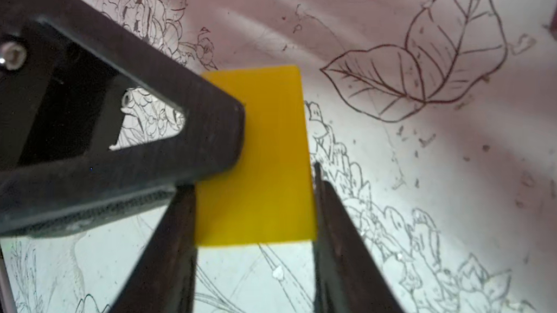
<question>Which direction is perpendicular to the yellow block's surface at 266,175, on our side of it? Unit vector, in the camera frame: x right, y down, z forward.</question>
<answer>(-0.03, -0.21, -0.98)</answer>
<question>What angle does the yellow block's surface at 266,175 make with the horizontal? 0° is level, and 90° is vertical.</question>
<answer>41 deg</answer>
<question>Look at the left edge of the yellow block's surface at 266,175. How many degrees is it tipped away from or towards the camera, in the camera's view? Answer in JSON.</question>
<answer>{"direction": "away", "degrees": 3}</answer>
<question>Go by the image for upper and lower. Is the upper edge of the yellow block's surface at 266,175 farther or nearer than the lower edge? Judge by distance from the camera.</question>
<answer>Farther</answer>
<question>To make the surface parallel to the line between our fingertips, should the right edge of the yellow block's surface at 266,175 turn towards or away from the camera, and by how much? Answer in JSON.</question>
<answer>{"turn": "away", "degrees": 5}</answer>
